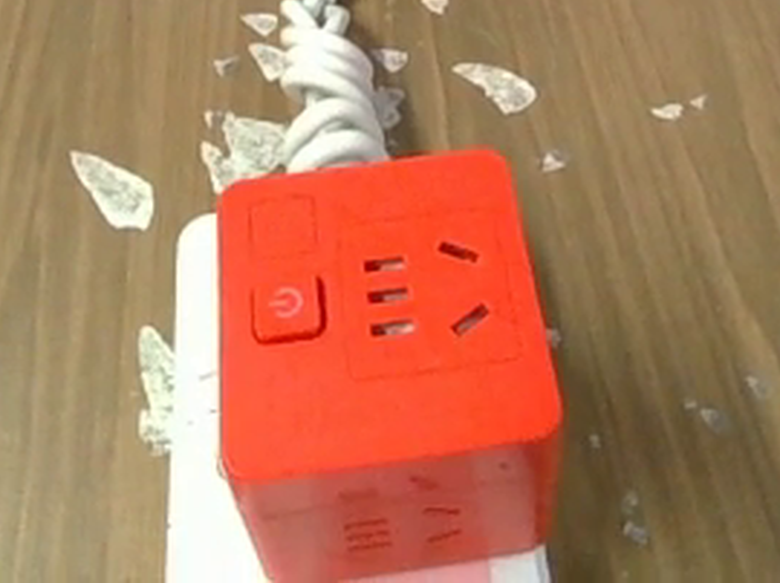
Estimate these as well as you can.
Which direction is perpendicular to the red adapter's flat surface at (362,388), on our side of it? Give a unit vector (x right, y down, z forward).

x=-0.05, y=-0.45, z=-0.89

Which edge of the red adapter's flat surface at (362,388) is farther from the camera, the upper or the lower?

the upper edge

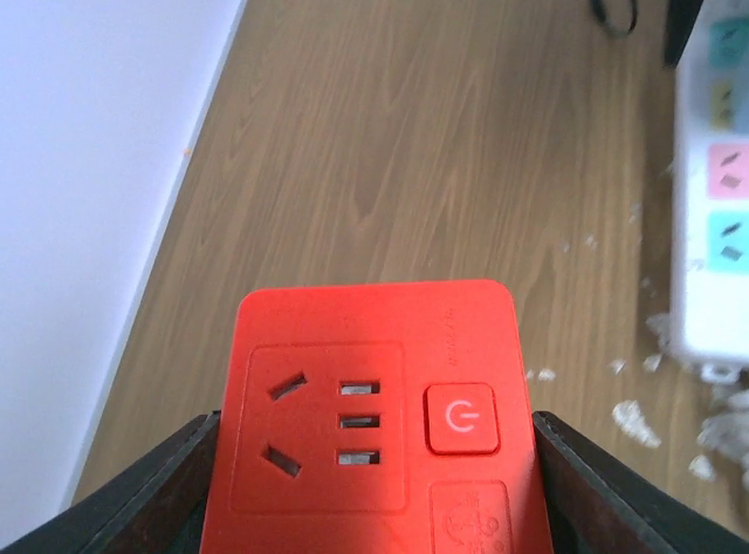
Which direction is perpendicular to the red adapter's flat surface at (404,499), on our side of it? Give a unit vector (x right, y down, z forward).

x=-0.06, y=-0.47, z=-0.88

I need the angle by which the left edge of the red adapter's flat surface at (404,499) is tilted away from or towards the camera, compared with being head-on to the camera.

0 degrees

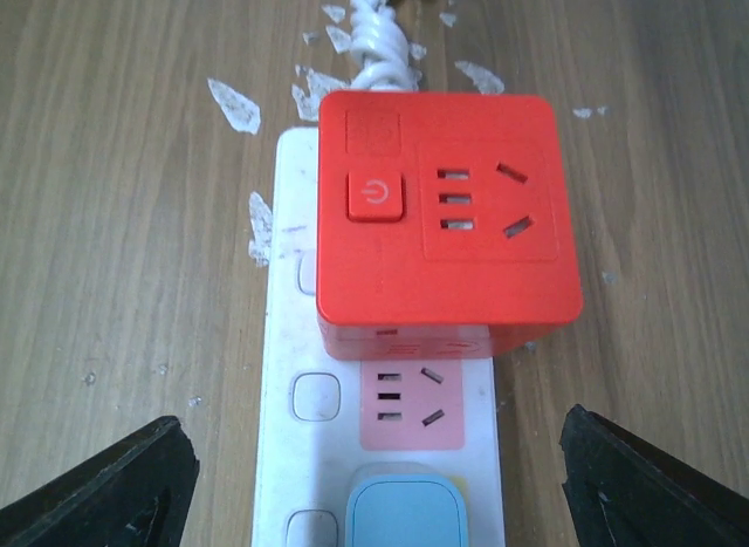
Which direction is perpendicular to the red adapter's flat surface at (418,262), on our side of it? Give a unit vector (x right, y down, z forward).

x=0.07, y=-0.28, z=-0.96

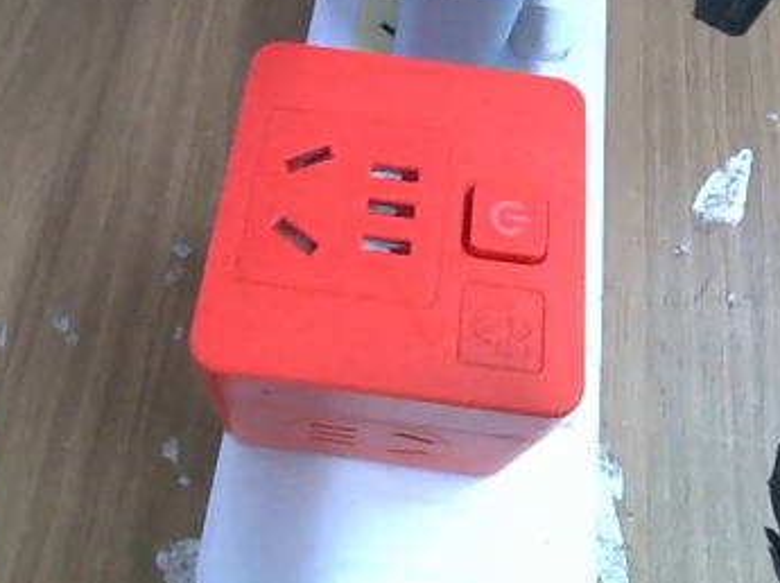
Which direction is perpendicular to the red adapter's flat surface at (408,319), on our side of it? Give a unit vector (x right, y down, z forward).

x=0.08, y=-0.33, z=-0.94

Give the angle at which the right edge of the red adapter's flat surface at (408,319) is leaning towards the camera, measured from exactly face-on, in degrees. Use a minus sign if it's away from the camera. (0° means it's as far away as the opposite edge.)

-6

